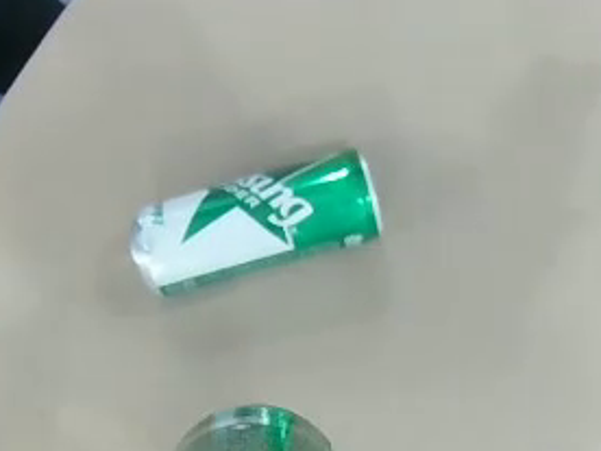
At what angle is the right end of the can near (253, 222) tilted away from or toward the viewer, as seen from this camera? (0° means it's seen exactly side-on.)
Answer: 6 degrees toward the viewer
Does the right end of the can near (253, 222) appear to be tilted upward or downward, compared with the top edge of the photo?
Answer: Upward
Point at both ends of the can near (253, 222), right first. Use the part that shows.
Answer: (374, 192) and (132, 255)
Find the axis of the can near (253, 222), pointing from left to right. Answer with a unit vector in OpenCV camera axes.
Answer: [0.97, -0.25, -0.04]
